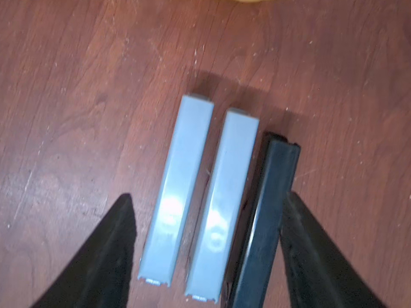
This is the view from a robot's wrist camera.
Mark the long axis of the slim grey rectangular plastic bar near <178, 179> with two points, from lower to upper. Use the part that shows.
<155, 284> and <196, 96>
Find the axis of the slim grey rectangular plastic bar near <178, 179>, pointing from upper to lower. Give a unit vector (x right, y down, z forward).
x=-0.22, y=0.95, z=0.21
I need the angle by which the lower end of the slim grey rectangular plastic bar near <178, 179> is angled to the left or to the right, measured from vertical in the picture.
12 degrees left
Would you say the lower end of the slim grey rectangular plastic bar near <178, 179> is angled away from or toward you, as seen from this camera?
away
